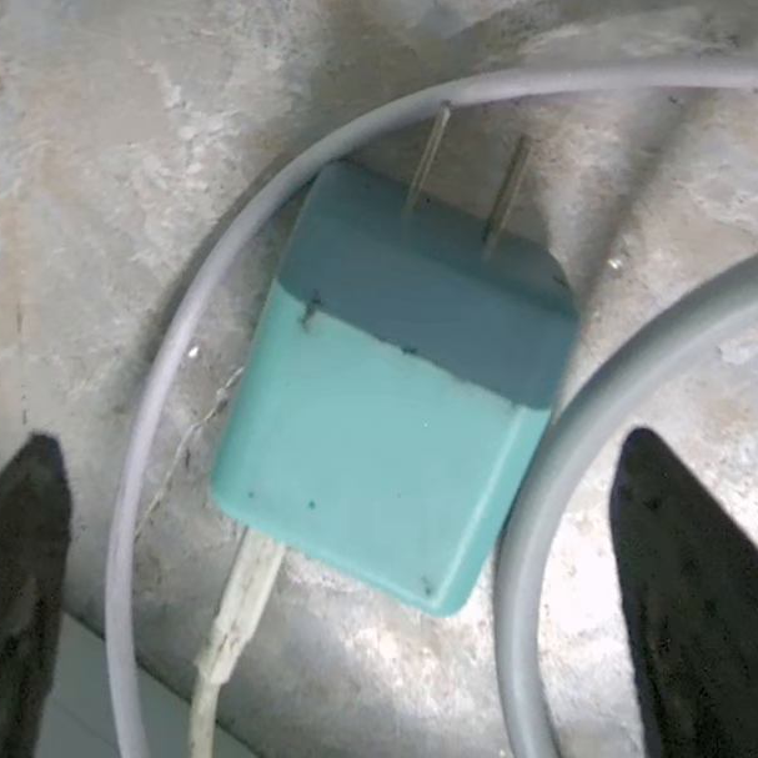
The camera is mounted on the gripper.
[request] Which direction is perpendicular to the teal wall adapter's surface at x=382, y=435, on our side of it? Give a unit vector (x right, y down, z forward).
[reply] x=-0.07, y=0.48, z=-0.88
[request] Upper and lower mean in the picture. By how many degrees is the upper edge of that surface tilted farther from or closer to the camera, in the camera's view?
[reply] 32° closer to the camera.
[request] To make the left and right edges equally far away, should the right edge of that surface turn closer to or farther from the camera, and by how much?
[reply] Turn it 5° farther from the camera.
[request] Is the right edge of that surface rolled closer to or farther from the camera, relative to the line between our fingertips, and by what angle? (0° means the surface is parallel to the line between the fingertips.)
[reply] 7° closer to the camera.
